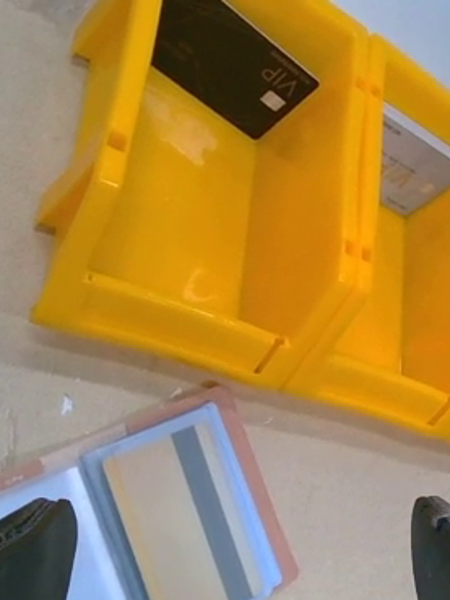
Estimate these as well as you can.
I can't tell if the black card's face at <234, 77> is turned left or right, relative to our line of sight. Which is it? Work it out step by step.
Normal (right, down, forward): (-0.18, 0.81, -0.56)
Result: Left
